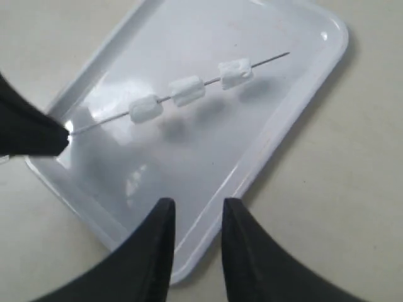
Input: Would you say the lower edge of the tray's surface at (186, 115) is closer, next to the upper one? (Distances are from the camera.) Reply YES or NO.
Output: YES
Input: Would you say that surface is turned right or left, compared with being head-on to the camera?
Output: left
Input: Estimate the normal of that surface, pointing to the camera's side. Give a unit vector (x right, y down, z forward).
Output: x=-0.22, y=-0.28, z=-0.94
